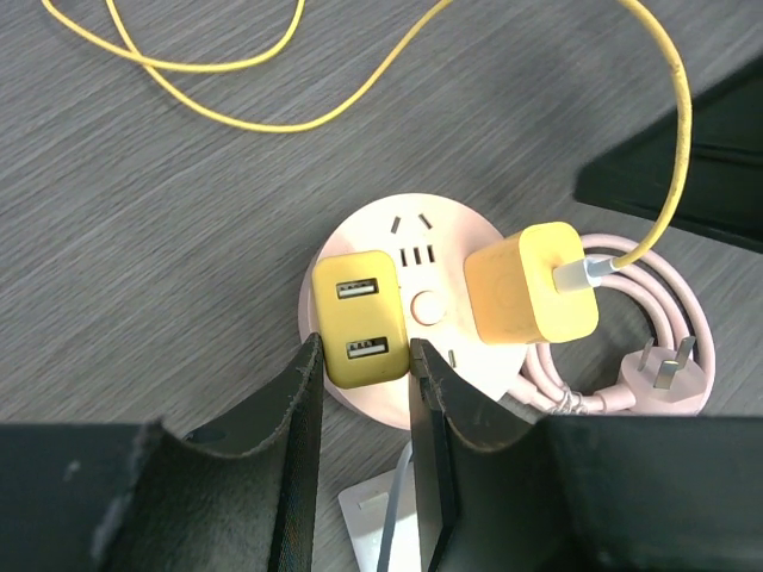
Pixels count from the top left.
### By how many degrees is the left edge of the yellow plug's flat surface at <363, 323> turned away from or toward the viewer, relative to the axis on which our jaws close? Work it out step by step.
Normal (right, down, forward): [0.15, -0.08, -0.98]
Line between the fingertips: [1.00, 0.00, 0.01]
Result: 8° toward the viewer

